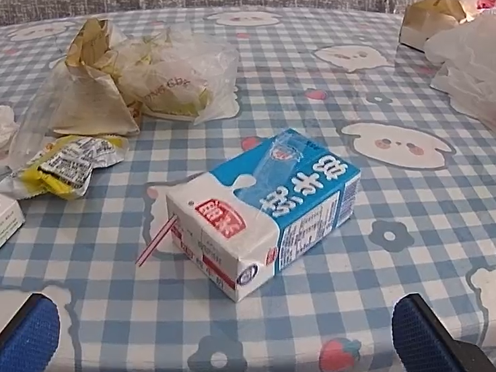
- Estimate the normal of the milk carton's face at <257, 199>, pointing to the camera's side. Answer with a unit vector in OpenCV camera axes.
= (0.03, -0.74, -0.67)
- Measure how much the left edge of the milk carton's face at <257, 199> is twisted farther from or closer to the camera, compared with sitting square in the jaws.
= 0°
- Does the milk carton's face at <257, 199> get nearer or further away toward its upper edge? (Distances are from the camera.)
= further away
